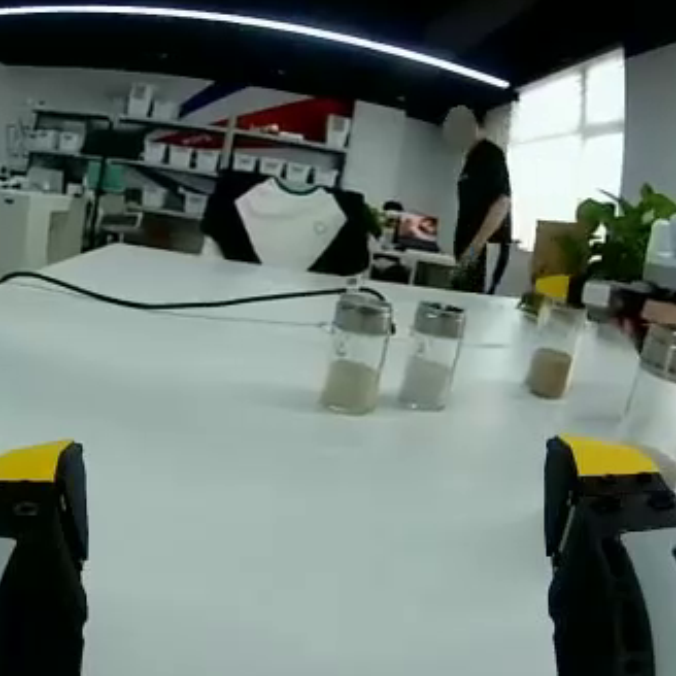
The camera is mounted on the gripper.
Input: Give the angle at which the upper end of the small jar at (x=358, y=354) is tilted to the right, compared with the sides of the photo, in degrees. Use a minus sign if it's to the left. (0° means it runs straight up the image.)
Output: 10
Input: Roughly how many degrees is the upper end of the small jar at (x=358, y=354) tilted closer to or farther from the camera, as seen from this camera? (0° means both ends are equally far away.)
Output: 14 degrees closer.
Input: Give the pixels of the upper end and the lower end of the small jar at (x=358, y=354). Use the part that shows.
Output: (x=368, y=294) and (x=347, y=413)
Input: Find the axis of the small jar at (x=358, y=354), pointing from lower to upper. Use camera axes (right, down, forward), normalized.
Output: x=0.16, y=-0.96, z=-0.21
